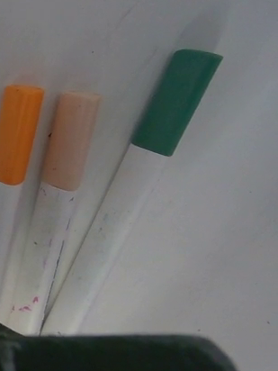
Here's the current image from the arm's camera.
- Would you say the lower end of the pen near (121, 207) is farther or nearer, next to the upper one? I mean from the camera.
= Farther
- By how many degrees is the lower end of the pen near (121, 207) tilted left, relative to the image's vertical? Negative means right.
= 27
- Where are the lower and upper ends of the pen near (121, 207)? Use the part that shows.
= (53, 339) and (200, 50)
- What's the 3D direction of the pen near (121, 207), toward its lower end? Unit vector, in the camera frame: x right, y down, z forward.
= x=-0.39, y=0.91, z=0.16
